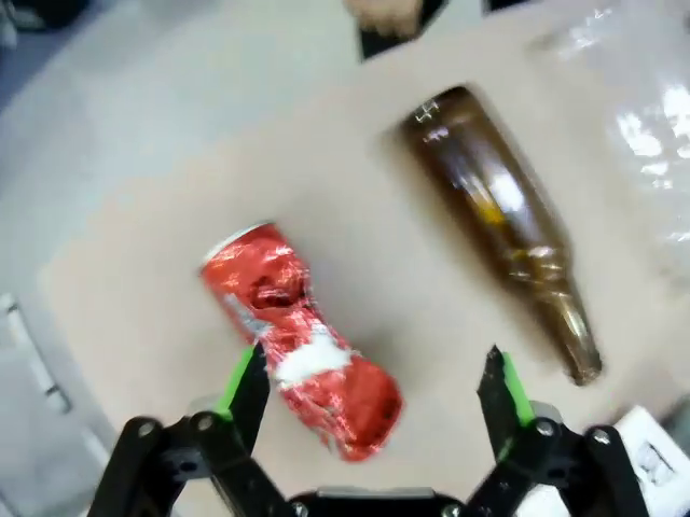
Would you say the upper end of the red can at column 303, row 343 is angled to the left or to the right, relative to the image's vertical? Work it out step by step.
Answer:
Ends: upper column 231, row 236; lower column 381, row 448
Result: left
